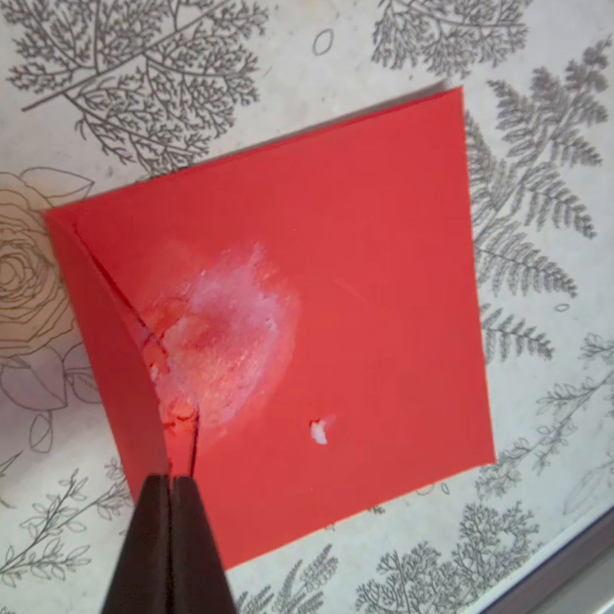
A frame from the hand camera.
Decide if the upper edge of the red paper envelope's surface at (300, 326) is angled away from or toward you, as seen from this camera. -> toward me
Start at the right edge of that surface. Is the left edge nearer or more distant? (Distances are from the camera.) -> nearer
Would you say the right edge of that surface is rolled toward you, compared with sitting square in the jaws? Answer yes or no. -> no
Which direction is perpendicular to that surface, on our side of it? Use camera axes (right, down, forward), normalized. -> x=0.45, y=0.34, z=-0.83
